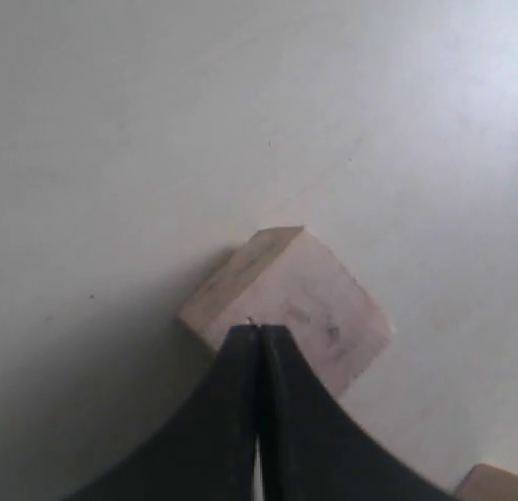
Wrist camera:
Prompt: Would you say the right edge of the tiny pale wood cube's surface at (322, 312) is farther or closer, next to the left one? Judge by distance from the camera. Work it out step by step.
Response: Normal (right, down, forward): x=0.43, y=-0.12, z=-0.90
Result: Farther.

